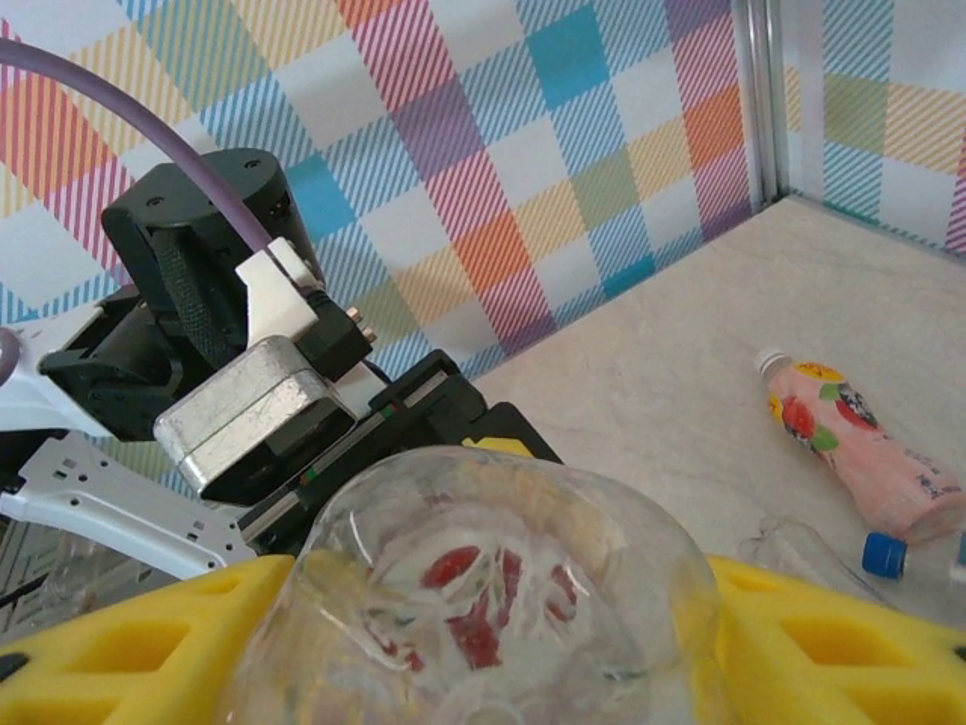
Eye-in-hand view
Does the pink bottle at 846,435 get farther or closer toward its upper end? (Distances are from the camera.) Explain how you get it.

Ends: upper 764,350; lower 943,536
Axis, lower to upper (right, down, forward): [-0.24, -0.62, 0.74]
Result: Farther.

